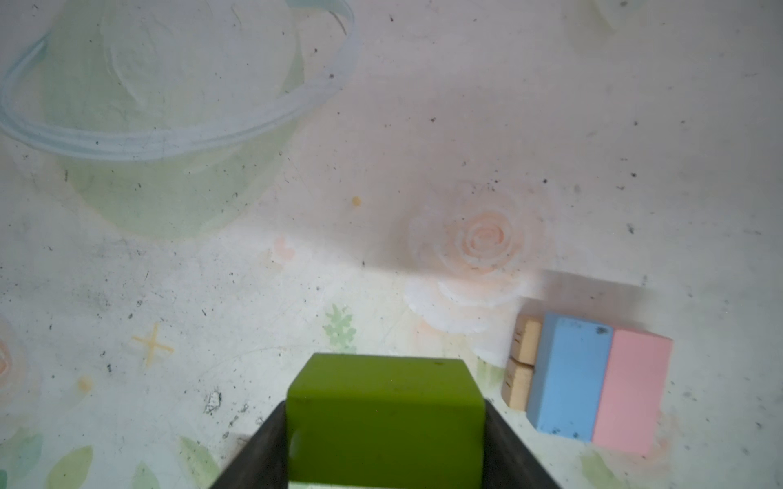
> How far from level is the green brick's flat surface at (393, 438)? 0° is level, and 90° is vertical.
4°.
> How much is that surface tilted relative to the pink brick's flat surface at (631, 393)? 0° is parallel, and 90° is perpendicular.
4°.
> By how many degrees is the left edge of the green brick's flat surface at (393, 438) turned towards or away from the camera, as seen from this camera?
1° away from the camera.
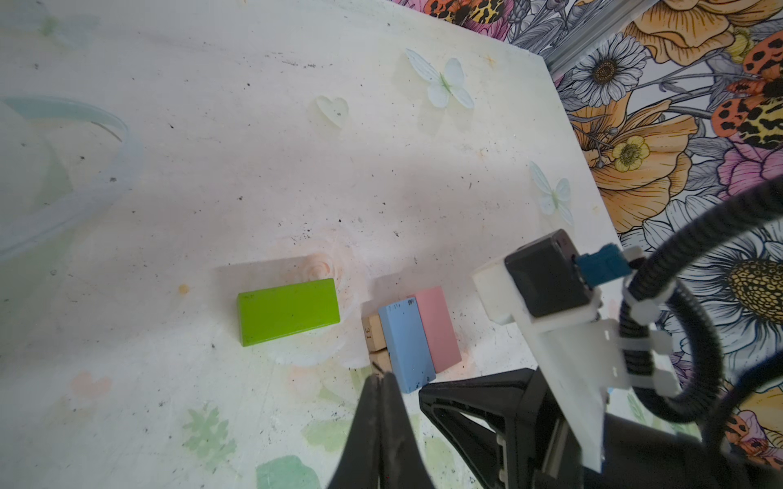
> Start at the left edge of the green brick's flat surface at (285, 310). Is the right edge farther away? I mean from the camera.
Yes.
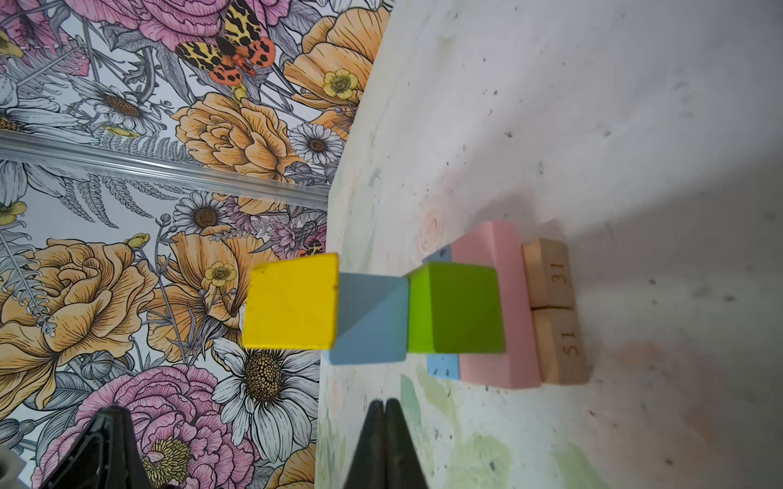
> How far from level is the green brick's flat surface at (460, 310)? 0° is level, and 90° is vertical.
90°.
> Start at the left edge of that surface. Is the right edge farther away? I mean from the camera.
Yes.
